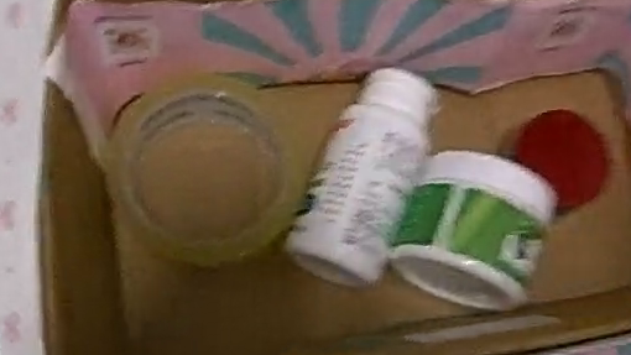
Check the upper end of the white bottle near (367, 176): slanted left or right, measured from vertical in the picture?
right
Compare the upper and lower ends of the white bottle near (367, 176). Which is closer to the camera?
the lower end
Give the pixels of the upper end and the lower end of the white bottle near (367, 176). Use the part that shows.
(405, 71) and (328, 281)
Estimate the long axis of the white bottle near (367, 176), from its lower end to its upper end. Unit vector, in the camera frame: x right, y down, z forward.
(0.35, -0.89, 0.30)
